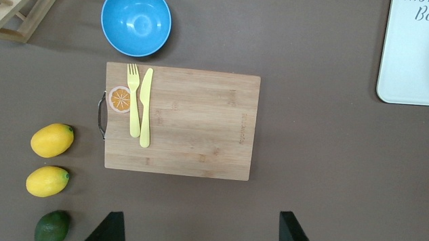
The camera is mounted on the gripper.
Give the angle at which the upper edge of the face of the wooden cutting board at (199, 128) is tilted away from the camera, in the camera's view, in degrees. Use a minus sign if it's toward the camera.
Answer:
-12
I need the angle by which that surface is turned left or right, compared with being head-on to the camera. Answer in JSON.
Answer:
{"direction": "left", "degrees": 4}
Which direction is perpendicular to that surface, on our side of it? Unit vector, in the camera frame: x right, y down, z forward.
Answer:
(-0.01, 0.18, -0.98)
